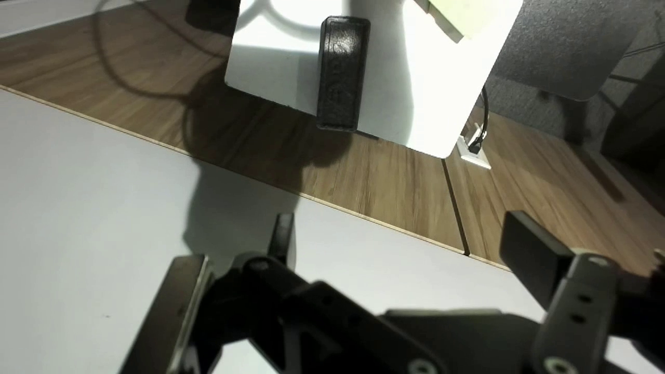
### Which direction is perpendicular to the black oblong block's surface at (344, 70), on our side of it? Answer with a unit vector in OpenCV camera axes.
(-0.16, 0.26, -0.95)

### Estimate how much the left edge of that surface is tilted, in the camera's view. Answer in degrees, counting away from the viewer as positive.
8

